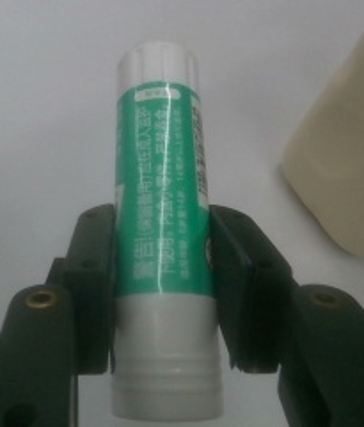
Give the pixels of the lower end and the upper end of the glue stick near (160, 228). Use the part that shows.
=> (164, 420) and (155, 43)
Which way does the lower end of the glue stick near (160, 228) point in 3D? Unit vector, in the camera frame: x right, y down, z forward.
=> (0.04, 0.96, -0.27)
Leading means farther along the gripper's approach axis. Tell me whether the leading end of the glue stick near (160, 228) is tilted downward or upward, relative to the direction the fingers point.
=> upward
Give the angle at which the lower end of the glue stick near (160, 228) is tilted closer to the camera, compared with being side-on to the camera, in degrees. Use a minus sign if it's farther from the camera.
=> 17
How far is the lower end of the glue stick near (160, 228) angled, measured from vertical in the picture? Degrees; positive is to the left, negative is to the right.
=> -1
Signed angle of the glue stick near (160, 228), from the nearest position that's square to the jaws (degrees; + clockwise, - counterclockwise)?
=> 0
